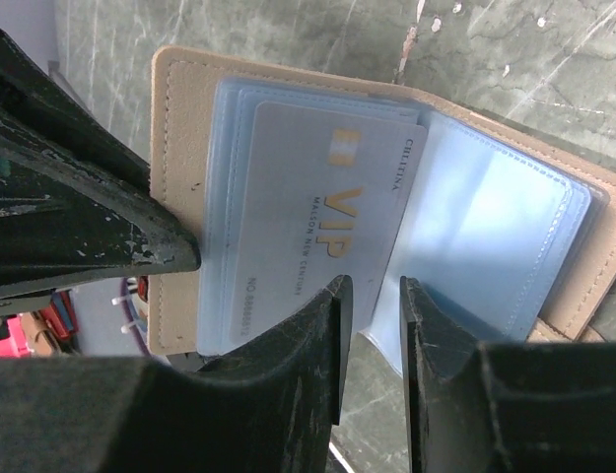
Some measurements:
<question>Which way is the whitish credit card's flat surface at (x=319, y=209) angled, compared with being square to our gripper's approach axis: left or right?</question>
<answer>right</answer>
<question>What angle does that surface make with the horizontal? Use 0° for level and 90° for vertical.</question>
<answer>72°</answer>
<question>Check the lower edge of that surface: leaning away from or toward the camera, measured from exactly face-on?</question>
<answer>away from the camera</answer>
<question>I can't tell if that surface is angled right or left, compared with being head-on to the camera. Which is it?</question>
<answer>right</answer>
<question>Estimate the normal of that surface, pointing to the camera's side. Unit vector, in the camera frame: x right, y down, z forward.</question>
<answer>(0.29, 0.51, -0.81)</answer>
